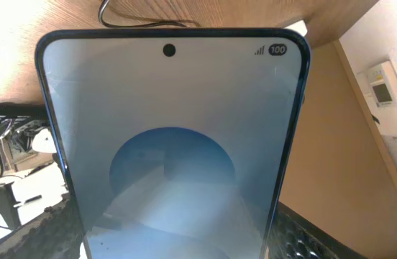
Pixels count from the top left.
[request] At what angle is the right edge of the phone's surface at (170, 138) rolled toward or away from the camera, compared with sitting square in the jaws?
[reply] 2° toward
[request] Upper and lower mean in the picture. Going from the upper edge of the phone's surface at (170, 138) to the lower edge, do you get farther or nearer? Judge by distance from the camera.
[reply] farther
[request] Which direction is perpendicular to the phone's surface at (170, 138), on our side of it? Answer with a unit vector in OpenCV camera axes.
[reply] x=0.04, y=0.42, z=-0.91
